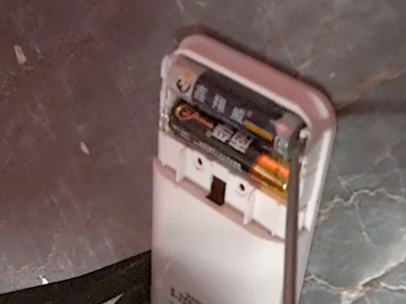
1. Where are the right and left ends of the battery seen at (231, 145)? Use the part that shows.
(290, 182) and (171, 107)
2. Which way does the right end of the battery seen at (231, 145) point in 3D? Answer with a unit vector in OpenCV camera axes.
x=0.73, y=0.44, z=-0.53
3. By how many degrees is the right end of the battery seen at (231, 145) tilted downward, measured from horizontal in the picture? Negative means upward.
32
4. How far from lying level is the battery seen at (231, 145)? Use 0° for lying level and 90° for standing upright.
1°
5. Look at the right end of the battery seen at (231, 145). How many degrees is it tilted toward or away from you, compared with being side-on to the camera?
30° toward
